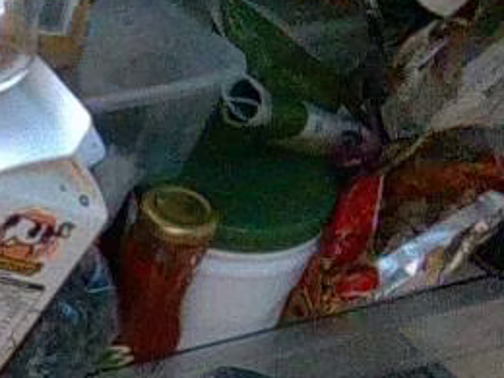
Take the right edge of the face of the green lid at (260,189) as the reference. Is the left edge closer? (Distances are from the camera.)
Yes.
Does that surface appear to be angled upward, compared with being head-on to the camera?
Yes.
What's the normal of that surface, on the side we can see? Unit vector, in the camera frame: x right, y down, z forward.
(0.39, -0.66, -0.64)
